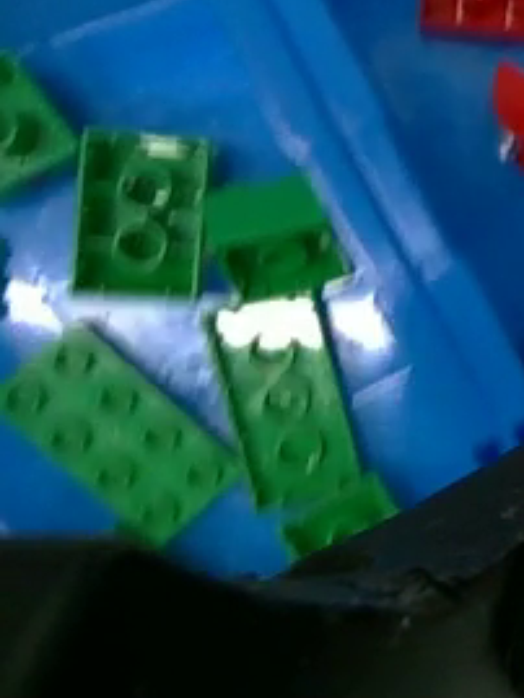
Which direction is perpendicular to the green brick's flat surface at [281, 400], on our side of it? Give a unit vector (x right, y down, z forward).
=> [-0.17, 0.08, -0.98]
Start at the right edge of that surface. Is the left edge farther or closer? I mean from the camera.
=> Farther.
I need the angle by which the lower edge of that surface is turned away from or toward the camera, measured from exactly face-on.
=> 7° away from the camera.
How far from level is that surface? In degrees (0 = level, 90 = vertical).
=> 2°.
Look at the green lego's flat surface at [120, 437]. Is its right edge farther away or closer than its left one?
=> Closer.
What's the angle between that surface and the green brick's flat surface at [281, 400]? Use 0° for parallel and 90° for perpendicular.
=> 2°.
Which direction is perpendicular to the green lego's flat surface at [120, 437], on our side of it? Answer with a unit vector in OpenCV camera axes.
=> [-0.18, 0.05, -0.98]
